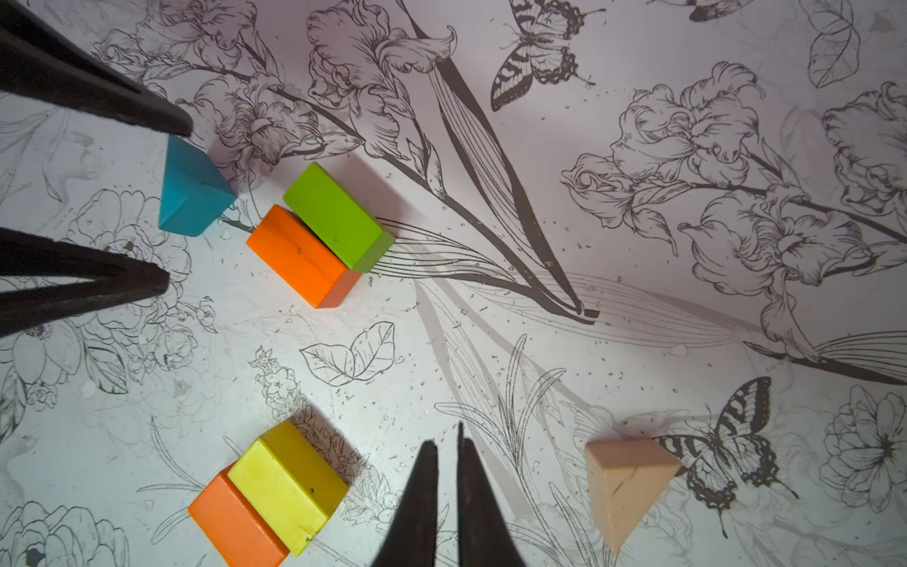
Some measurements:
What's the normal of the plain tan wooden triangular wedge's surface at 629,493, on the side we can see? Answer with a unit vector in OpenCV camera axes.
x=-0.08, y=-0.03, z=-1.00
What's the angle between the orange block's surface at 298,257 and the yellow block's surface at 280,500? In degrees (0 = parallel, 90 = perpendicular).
2 deg
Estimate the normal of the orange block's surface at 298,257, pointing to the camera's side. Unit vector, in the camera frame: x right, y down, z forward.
x=-0.06, y=-0.07, z=-1.00
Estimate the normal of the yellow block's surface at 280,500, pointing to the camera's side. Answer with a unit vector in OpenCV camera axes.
x=-0.08, y=-0.03, z=-1.00
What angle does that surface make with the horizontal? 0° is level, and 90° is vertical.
1 deg
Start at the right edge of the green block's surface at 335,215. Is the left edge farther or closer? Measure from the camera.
farther
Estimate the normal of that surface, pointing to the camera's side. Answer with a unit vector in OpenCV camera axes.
x=-0.07, y=-0.05, z=-1.00
